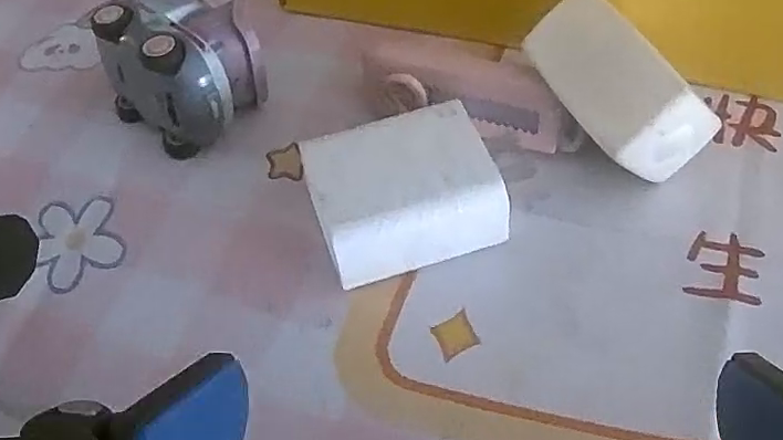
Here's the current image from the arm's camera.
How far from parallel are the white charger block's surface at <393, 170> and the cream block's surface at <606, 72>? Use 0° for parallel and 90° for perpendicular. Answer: 34 degrees
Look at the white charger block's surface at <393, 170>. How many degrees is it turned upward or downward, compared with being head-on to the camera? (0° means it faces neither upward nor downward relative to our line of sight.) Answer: 40 degrees up
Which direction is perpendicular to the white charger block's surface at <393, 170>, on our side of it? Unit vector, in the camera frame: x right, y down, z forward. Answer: x=-0.09, y=-0.60, z=-0.80
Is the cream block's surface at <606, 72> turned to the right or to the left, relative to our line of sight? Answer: left
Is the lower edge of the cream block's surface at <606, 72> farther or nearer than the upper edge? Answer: nearer
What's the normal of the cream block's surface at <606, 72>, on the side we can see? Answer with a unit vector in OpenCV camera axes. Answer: x=-0.55, y=-0.24, z=-0.80
